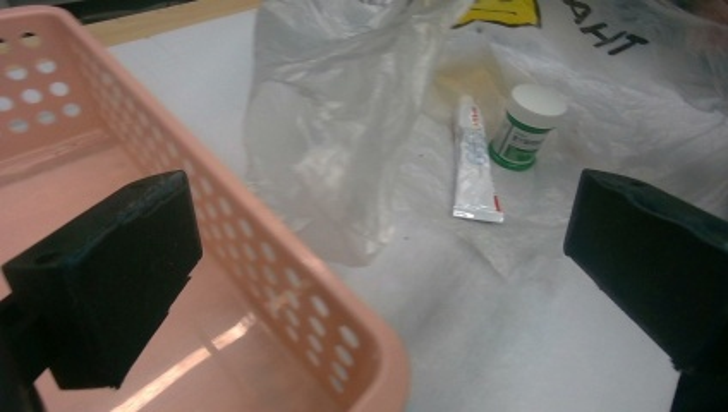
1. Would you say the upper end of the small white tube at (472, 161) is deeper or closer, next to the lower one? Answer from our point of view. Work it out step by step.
Ends: upper (467, 96); lower (477, 224)
Axis, lower to upper (right, down, forward): (0.10, -0.82, 0.56)
Result: Deeper
